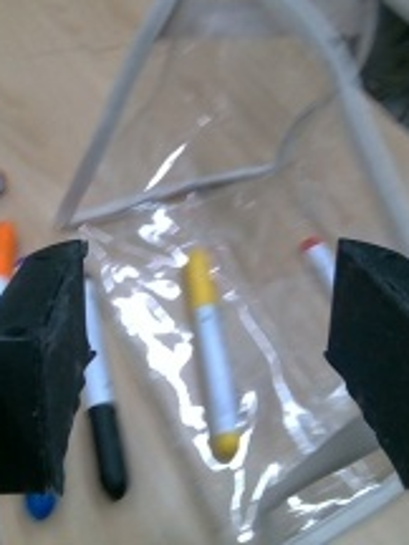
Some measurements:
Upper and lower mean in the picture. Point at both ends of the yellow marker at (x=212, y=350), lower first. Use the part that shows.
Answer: (x=232, y=459) and (x=193, y=249)
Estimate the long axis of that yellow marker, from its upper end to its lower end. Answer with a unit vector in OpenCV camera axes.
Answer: [0.16, 0.84, -0.51]
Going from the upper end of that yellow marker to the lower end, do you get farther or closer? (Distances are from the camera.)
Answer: Closer.
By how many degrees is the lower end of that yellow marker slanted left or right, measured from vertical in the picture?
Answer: Right by 11°.
